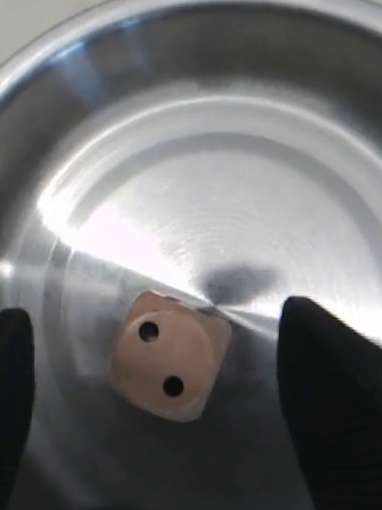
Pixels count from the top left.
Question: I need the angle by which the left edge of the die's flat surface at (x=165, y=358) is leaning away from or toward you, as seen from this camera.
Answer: away by 7°

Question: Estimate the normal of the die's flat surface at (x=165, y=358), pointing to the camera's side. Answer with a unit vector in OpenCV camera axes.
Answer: x=-0.07, y=-0.11, z=-0.99

